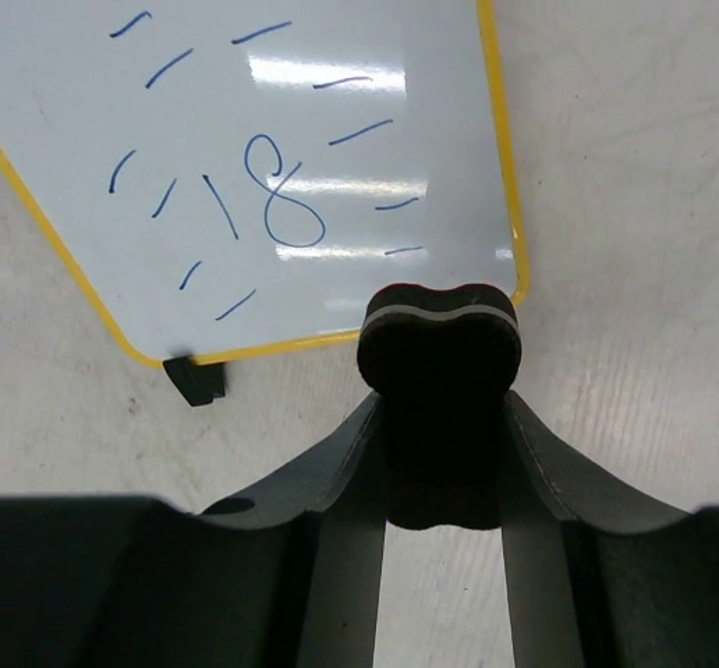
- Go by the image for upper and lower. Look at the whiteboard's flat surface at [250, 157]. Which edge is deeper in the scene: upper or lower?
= The lower edge.
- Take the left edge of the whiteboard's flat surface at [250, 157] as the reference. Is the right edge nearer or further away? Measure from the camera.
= Nearer.
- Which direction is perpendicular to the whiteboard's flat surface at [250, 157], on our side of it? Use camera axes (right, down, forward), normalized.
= [-0.15, 0.55, -0.82]
